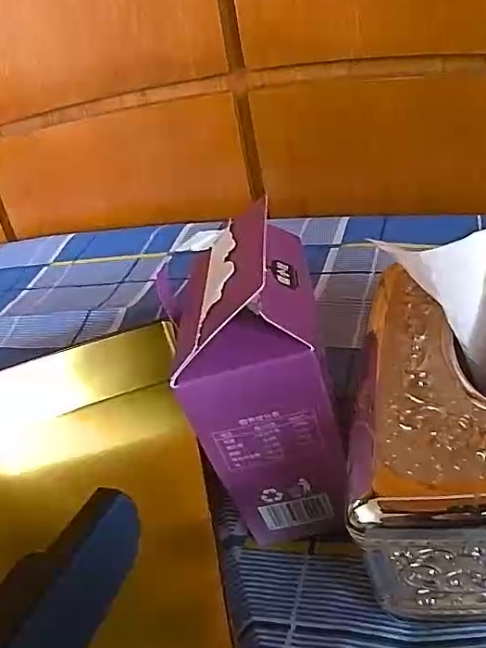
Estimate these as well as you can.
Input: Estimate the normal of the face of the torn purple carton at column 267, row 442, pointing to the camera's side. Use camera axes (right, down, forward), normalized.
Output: (0.01, 0.53, -0.85)
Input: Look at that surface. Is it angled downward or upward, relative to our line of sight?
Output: down
